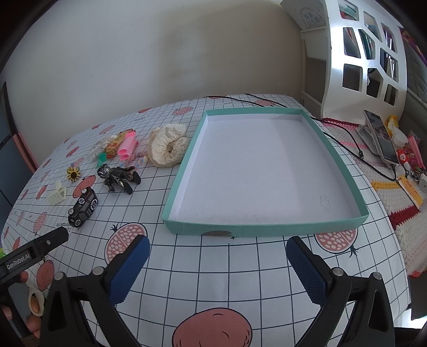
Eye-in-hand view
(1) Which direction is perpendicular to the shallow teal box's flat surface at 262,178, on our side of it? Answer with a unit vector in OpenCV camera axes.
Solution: x=-0.13, y=-0.74, z=-0.66
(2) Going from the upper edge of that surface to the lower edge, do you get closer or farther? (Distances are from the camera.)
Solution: Closer.
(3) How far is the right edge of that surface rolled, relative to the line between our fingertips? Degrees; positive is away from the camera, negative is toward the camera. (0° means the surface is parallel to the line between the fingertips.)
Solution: -7
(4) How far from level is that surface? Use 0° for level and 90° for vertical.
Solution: 0 degrees.
